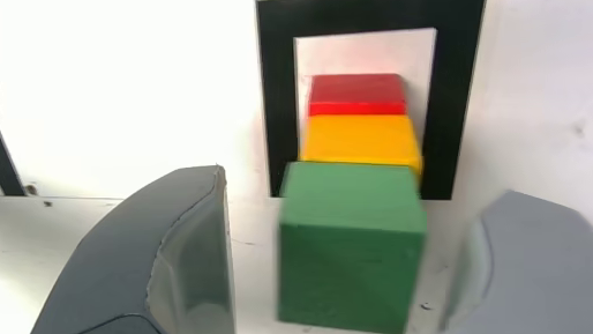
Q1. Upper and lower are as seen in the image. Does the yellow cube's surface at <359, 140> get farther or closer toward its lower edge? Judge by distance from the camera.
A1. Closer

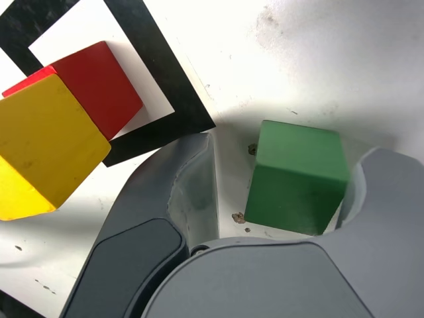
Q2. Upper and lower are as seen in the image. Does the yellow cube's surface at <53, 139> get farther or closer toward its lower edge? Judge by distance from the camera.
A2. Closer

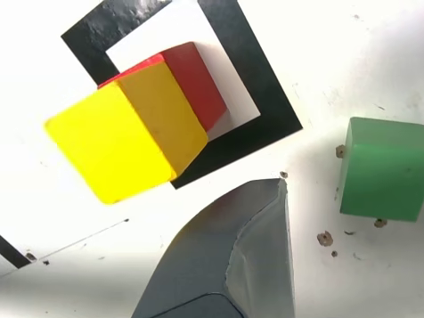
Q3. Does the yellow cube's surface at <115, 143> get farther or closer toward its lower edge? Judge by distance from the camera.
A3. Farther

